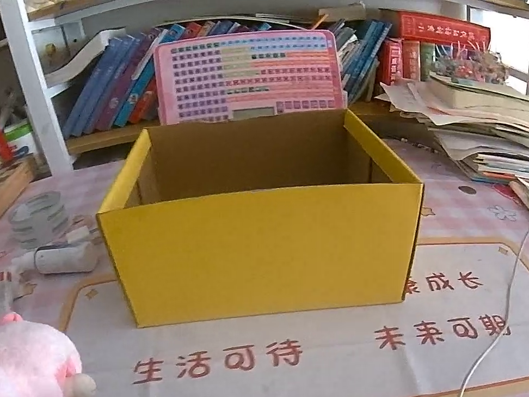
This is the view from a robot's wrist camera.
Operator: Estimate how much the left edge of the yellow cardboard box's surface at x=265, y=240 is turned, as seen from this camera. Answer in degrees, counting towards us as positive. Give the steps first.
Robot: Normal (right, down, forward): (0.09, 0.46, -0.89)
Result: 6
